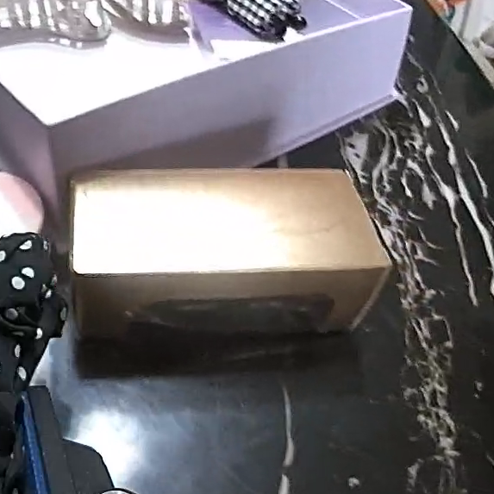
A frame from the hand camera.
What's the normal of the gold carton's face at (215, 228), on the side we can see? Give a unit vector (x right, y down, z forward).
[0.20, -0.66, -0.73]
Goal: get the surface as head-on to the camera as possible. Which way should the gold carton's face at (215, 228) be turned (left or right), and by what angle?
Turn it left by 12°
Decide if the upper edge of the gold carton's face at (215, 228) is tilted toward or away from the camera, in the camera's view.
Away from the camera
